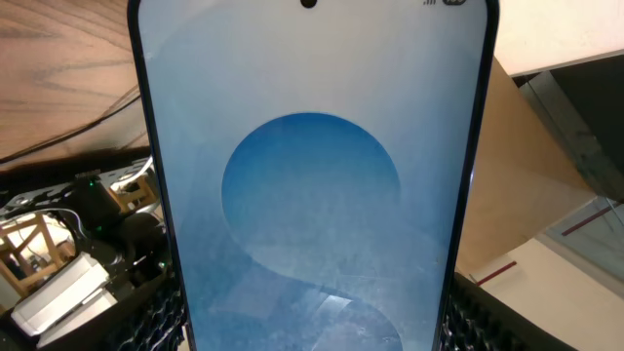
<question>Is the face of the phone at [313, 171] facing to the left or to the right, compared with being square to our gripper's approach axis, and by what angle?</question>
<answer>Left by 2 degrees.</answer>
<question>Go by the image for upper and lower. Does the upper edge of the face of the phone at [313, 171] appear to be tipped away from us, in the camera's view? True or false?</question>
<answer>False.</answer>
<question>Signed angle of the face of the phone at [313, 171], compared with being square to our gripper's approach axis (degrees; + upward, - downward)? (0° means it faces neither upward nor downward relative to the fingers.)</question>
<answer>7</answer>
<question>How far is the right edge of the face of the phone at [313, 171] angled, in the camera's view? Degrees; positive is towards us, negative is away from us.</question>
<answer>2</answer>
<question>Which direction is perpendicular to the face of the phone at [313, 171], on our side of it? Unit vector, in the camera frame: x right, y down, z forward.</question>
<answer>[-0.04, 0.32, -0.95]</answer>
